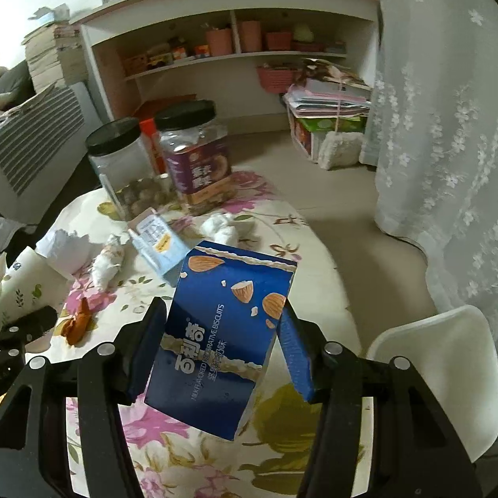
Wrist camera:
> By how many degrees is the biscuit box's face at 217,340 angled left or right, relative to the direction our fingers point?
18 degrees left
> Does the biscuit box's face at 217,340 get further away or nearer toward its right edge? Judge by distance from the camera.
Nearer
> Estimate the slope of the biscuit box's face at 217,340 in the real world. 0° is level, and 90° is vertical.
26 degrees
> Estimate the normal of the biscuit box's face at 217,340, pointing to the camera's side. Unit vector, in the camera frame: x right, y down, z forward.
x=-0.16, y=-0.25, z=-0.95
